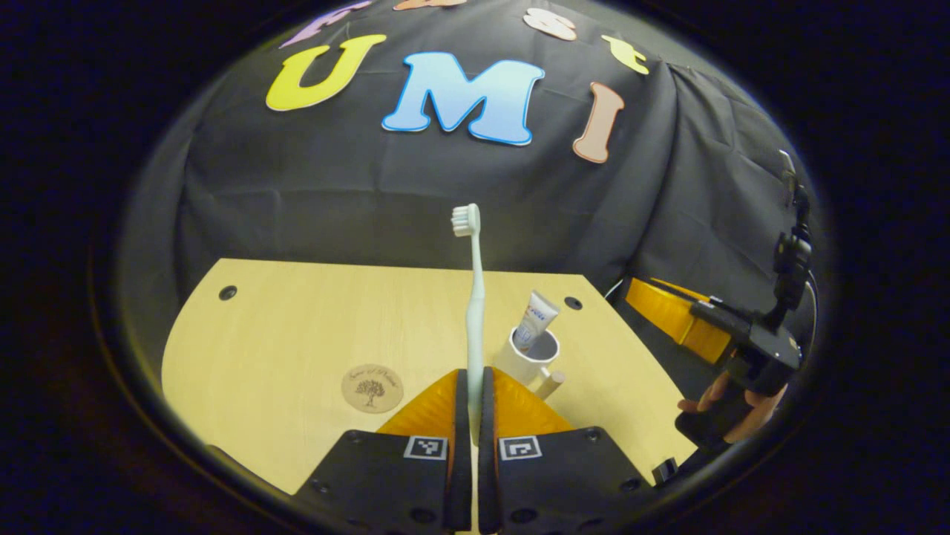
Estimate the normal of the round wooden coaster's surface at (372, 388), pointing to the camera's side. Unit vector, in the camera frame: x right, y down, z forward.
(0.24, -0.82, -0.53)

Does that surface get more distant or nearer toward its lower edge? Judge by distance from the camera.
nearer

